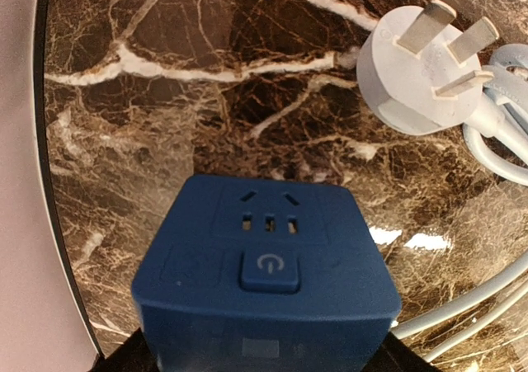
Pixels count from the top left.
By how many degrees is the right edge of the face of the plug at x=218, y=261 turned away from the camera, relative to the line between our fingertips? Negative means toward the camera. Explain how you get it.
Normal (right, down, forward): x=0.08, y=-0.87, z=-0.49
Line between the fingertips: x=1.00, y=-0.02, z=0.01
Result: 5

